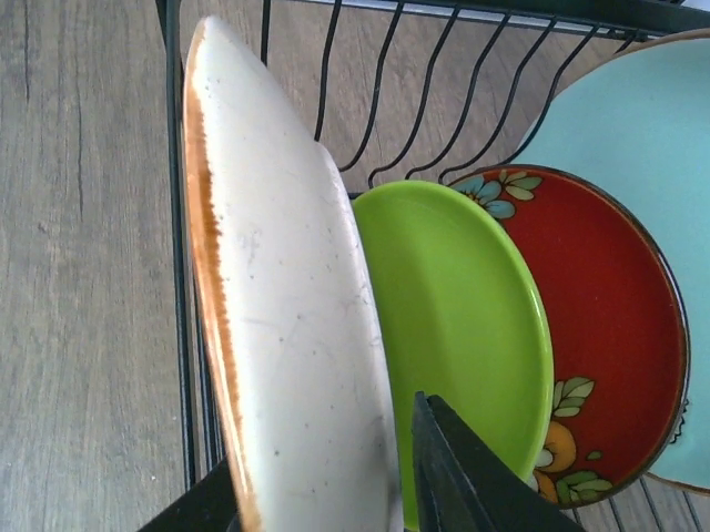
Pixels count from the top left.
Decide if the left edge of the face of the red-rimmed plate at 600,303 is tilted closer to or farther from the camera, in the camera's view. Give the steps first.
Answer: Normal (right, down, forward): (-0.88, 0.09, -0.46)
Result: farther from the camera
